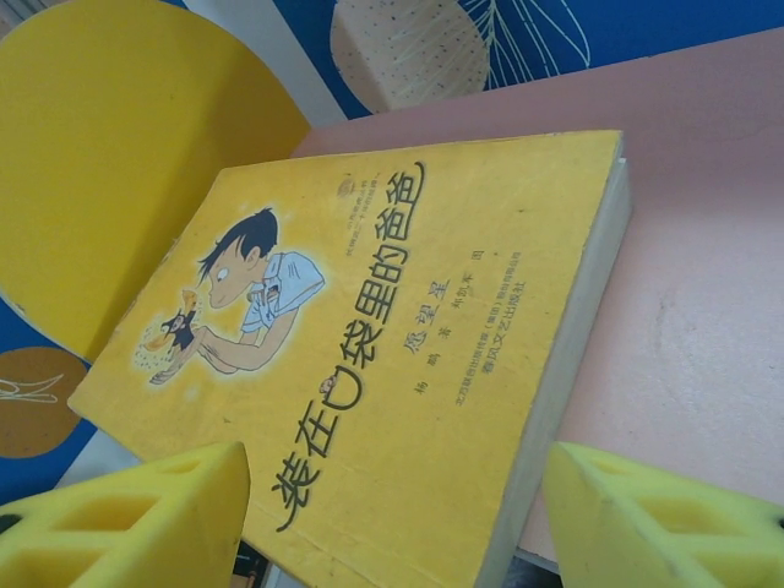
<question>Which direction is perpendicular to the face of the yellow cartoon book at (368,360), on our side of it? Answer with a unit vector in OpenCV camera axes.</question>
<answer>x=-0.50, y=-0.52, z=-0.69</answer>
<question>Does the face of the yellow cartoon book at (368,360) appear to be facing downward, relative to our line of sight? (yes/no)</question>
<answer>no</answer>
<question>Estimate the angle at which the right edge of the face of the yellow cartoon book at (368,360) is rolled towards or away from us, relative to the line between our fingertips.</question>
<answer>towards us by 30 degrees</answer>
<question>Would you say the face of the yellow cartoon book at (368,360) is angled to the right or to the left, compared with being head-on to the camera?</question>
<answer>to the left</answer>
